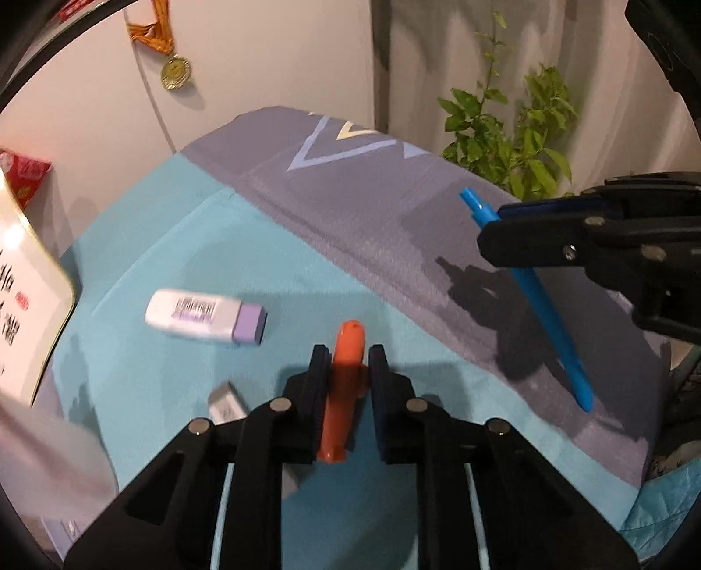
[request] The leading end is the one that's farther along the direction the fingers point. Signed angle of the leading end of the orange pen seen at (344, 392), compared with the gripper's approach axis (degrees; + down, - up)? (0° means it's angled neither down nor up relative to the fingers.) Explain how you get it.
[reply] Ends: upper (355, 320); lower (332, 463)
Axis, lower to upper (right, down, forward): (0.14, -0.80, 0.59)
Fingers: (-0.01, -0.26, 0.97)
Result: -39
